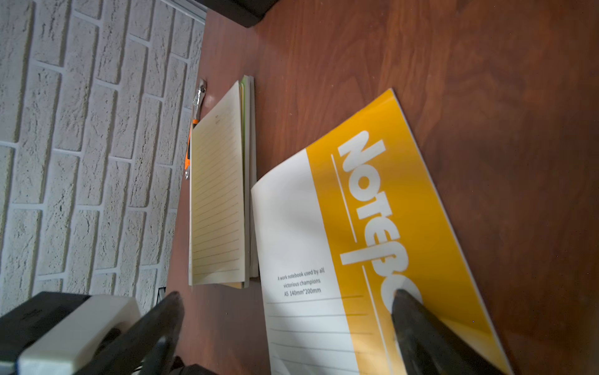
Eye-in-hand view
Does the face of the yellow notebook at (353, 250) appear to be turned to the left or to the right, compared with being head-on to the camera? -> Left.
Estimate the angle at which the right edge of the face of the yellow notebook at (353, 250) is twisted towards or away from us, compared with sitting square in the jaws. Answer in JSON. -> {"direction": "towards", "degrees": 50}
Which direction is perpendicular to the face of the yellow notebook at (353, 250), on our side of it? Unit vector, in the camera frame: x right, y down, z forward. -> [-0.73, -0.13, -0.67]
